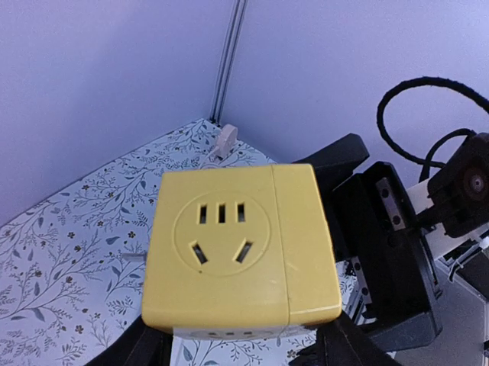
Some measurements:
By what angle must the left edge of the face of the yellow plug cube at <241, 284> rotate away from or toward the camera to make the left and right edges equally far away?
turn it 1° toward the camera
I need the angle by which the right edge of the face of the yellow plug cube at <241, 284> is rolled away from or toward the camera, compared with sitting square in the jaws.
1° toward
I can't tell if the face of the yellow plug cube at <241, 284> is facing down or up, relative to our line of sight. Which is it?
up
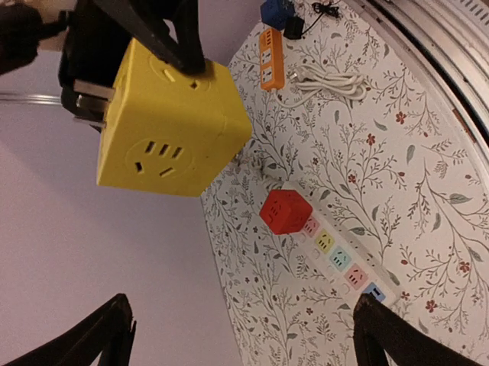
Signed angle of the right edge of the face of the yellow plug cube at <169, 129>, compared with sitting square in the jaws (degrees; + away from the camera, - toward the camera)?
14
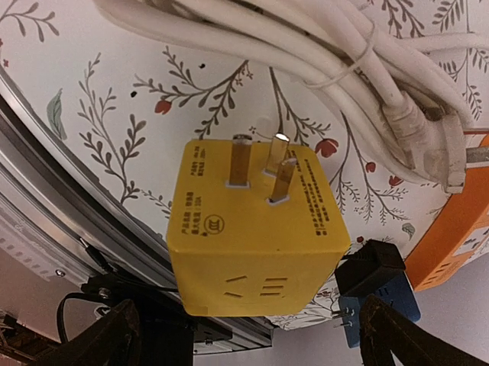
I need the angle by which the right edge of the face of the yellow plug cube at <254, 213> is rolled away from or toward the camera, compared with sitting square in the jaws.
7° away
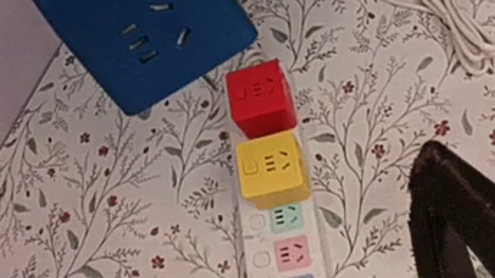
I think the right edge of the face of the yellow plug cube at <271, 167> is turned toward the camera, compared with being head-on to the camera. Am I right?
yes
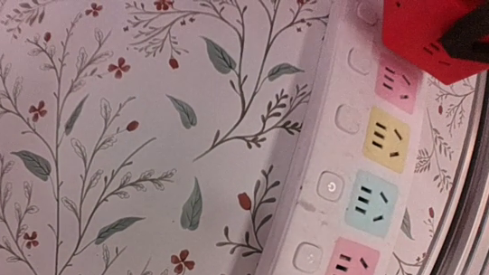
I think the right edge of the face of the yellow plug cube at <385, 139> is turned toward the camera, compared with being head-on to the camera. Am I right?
no
